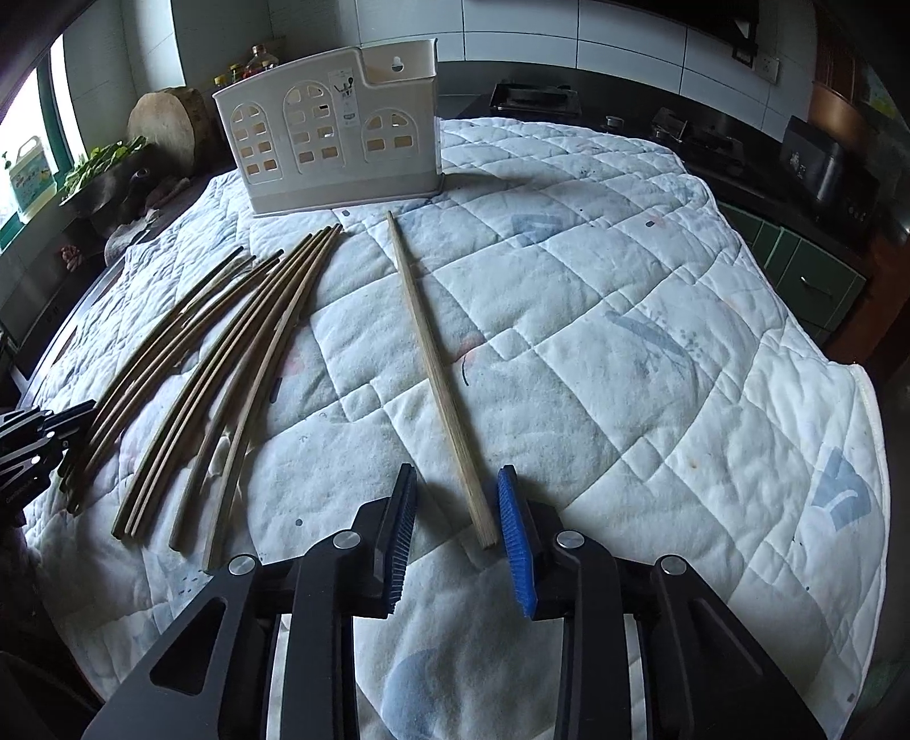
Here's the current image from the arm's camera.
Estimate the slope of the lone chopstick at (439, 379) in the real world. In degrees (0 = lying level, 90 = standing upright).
0°

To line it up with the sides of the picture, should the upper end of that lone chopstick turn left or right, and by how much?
turn it right by 17°

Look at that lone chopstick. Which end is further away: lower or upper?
upper

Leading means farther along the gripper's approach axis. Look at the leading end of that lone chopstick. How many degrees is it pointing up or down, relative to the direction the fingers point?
up by 39°

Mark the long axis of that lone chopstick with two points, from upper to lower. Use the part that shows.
(388, 211) and (491, 547)

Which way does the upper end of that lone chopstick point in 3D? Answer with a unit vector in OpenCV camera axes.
(-0.26, -0.76, 0.60)

